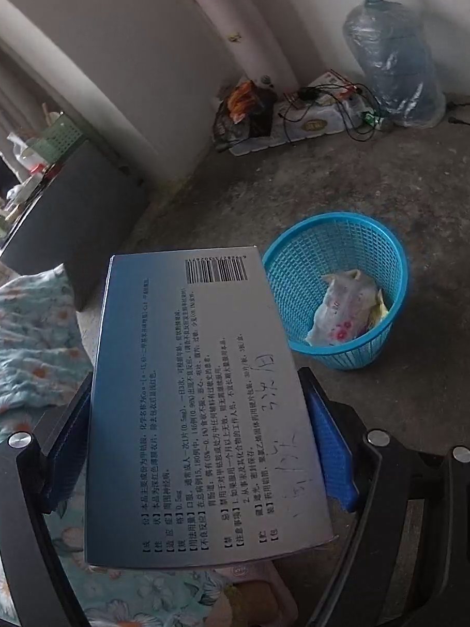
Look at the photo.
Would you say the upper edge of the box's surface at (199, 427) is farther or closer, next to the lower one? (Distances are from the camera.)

Farther.

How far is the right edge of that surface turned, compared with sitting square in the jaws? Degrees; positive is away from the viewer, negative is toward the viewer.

-3

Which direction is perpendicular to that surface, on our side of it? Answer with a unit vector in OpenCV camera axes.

x=0.04, y=-0.61, z=-0.79

